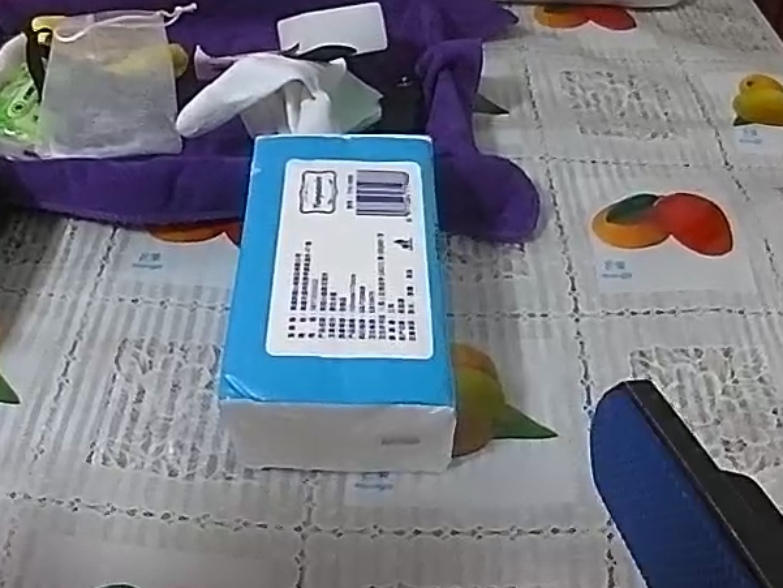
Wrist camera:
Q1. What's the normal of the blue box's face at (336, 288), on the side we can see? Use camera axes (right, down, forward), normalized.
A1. (0.04, -0.64, -0.77)

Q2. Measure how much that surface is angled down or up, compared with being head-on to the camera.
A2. 40 degrees up

